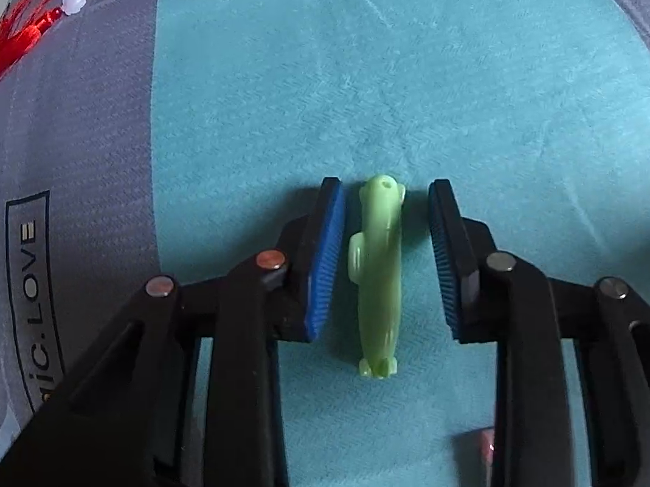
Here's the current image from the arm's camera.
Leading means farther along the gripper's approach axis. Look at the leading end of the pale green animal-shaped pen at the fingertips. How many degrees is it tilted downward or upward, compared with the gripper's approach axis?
47° upward
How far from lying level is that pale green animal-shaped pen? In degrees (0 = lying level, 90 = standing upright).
2°
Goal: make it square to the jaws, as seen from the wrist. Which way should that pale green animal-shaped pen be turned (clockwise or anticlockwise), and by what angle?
turn it 1° anticlockwise
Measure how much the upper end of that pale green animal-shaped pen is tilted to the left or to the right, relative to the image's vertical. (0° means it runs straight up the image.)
1° to the right
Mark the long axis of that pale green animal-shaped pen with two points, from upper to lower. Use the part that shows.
x=381, y=175 and x=377, y=377
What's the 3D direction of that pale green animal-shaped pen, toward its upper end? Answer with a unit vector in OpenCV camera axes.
x=0.06, y=-1.00, z=0.08
